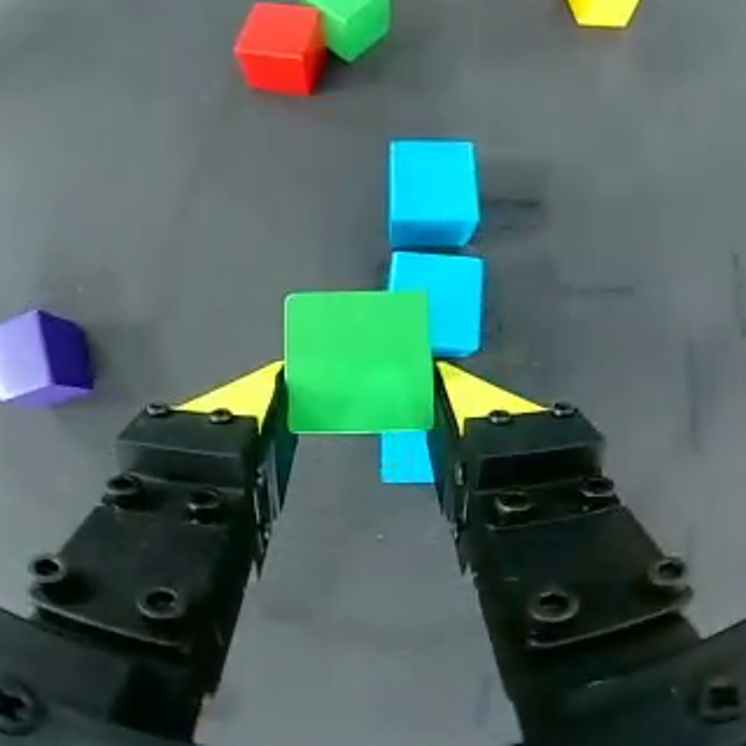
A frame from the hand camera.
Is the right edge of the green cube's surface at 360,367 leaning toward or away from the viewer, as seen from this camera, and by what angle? 2 degrees toward
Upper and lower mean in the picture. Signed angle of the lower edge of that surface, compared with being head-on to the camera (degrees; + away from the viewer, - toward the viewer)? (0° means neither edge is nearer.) -3
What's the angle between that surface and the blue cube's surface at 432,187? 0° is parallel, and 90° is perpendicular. 1 degree
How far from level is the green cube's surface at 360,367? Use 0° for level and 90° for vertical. 2 degrees
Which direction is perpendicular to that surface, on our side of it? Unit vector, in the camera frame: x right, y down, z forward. x=0.00, y=-0.04, z=-1.00
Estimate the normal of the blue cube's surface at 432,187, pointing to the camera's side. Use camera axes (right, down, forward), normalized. x=-0.03, y=-0.04, z=-1.00
